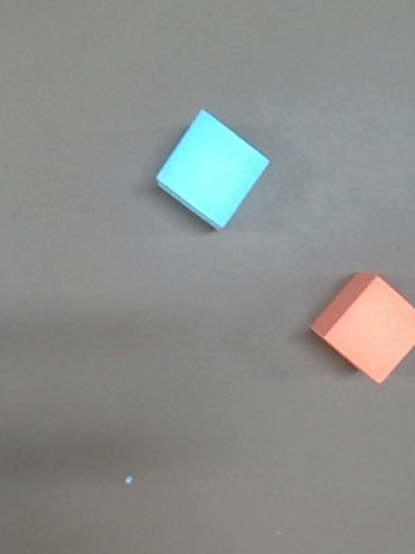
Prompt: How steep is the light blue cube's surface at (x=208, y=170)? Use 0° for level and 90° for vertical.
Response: 1 deg

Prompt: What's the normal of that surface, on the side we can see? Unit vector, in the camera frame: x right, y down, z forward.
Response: (0.01, 0.05, -1.00)

